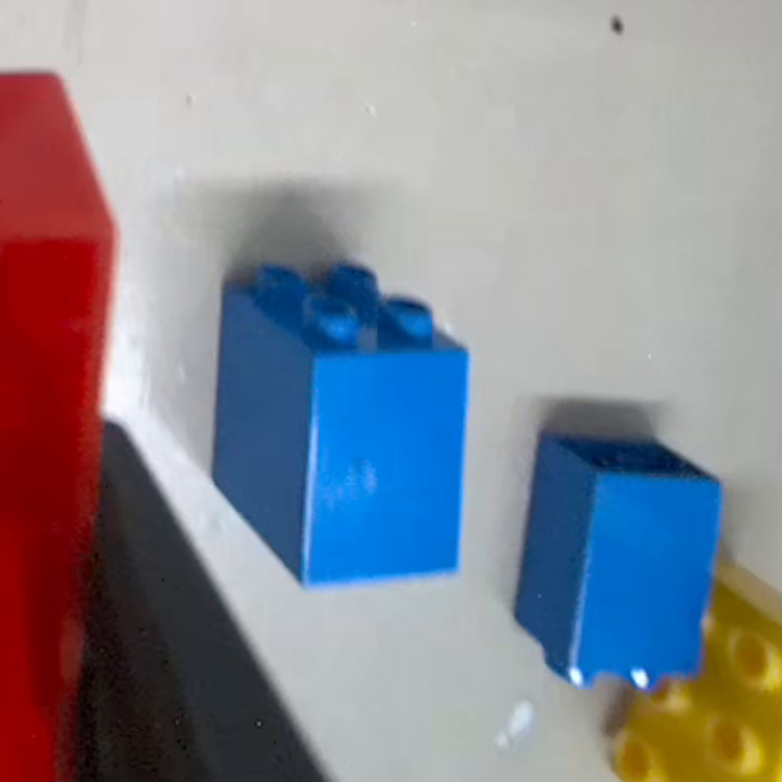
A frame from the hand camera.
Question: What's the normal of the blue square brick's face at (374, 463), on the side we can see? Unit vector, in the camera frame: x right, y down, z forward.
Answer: [0.54, 0.37, -0.76]

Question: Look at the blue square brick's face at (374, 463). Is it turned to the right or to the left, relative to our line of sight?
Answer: Right.

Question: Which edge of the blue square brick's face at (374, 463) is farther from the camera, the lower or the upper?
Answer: Lower.

